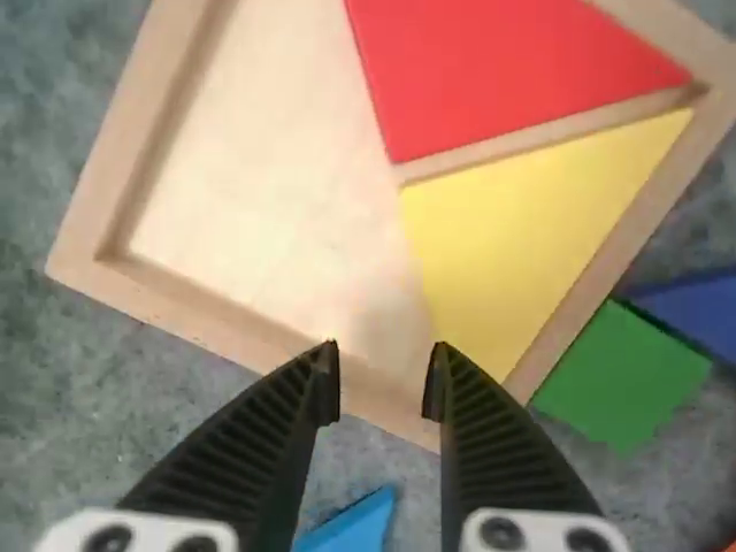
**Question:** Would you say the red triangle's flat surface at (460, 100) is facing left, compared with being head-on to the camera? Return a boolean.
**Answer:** false

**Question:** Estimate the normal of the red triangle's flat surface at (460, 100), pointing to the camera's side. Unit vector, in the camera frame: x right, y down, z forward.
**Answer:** x=0.08, y=0.29, z=-0.95

